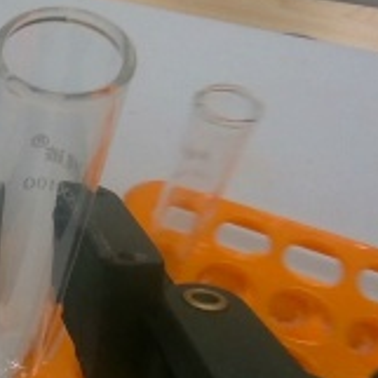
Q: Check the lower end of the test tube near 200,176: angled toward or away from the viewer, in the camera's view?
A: Away
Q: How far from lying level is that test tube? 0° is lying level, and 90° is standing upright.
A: 77 deg
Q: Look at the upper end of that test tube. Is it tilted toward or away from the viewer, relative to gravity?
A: Toward
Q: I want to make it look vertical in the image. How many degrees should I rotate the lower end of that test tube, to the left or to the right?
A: Turn it 23 deg right
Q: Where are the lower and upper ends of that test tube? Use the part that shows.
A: 165,260 and 237,86
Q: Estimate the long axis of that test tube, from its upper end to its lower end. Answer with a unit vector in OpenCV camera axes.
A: (-0.19, 0.52, 0.84)
